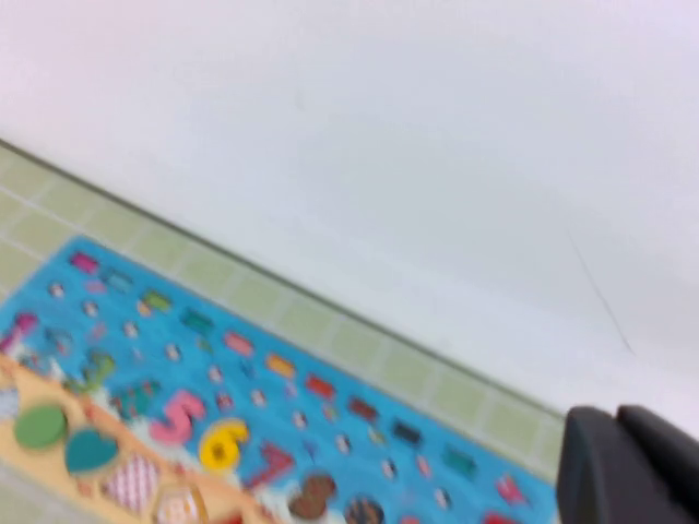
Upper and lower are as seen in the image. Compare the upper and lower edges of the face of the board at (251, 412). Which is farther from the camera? Upper.
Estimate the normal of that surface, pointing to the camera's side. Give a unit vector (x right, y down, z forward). (0.20, -0.55, -0.81)
